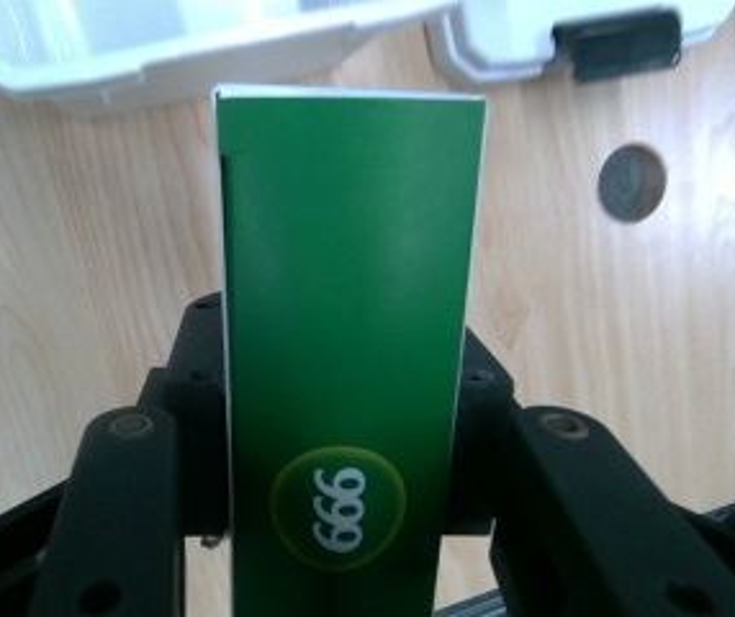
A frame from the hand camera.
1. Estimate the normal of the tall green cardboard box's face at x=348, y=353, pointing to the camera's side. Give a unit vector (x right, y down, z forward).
x=0.19, y=0.29, z=-0.94
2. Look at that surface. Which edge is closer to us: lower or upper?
Upper
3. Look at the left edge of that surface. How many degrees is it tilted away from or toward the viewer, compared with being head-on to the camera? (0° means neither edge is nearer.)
9° toward
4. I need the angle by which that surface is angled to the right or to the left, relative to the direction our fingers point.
1° right
